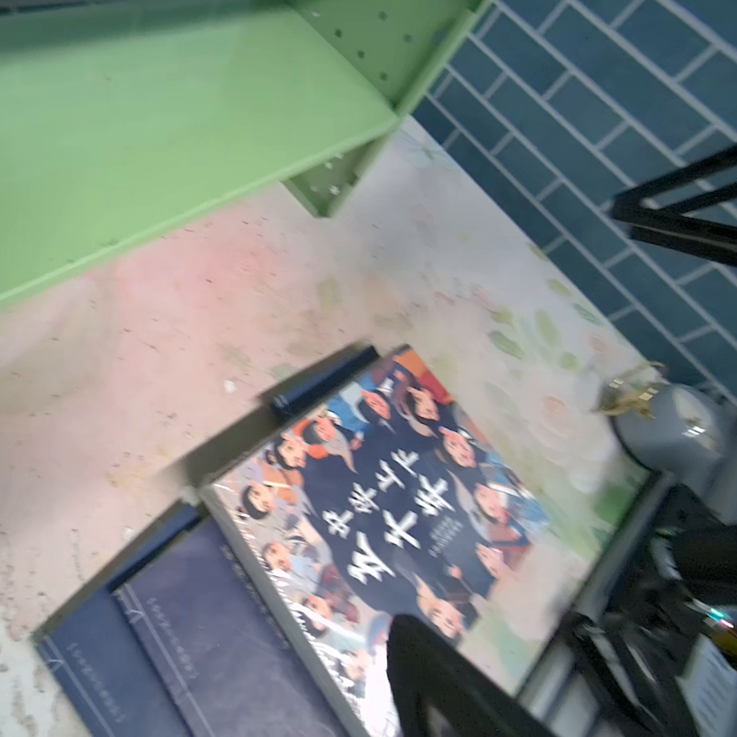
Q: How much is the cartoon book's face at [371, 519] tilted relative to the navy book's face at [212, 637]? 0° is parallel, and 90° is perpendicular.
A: 2 degrees
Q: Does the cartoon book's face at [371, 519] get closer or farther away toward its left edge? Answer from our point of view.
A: closer
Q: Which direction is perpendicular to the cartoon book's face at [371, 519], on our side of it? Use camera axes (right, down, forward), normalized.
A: [0.58, -0.44, -0.68]
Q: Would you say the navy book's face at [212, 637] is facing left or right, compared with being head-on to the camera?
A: right
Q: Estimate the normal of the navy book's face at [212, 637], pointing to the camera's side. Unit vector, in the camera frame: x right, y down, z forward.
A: [0.56, -0.48, -0.68]
